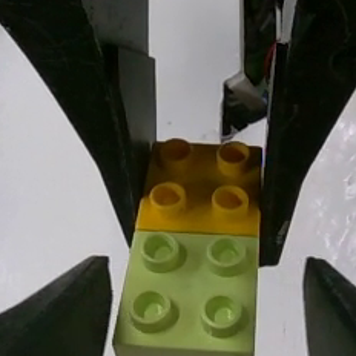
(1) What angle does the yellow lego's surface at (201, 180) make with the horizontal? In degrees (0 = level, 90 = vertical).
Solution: 37°.
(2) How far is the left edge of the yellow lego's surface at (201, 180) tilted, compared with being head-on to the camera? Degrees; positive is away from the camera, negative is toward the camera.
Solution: 2
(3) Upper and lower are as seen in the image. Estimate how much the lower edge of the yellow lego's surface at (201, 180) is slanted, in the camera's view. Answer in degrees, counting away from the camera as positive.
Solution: -41
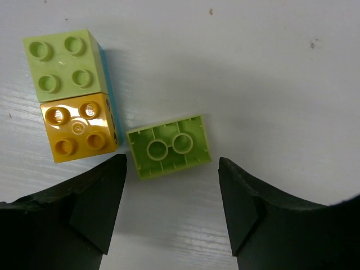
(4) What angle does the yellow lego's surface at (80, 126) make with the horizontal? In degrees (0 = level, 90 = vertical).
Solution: 2°.
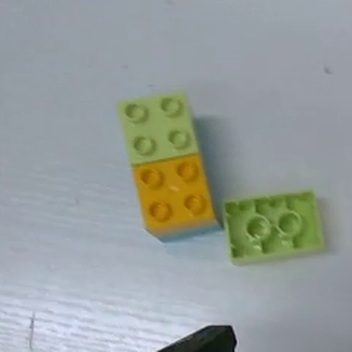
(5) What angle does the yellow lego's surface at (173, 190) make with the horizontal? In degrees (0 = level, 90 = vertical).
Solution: 0°.
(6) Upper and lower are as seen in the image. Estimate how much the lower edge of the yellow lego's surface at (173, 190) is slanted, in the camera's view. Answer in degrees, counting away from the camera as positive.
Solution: -14
